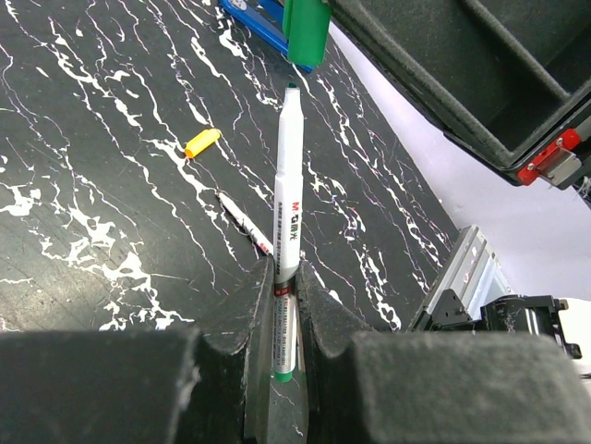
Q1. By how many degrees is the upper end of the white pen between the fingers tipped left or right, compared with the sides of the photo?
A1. 2 degrees right

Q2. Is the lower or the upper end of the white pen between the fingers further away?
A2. lower

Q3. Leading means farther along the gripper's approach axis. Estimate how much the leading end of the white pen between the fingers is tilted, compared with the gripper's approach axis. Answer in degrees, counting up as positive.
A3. 65

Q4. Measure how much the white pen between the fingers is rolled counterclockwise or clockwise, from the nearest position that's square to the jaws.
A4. 2 degrees clockwise

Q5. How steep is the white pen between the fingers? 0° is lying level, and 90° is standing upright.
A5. 40 degrees

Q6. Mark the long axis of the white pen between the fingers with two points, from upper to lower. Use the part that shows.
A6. [291, 83] and [283, 381]

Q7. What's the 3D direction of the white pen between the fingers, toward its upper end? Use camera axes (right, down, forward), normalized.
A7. x=0.03, y=-0.91, z=-0.41

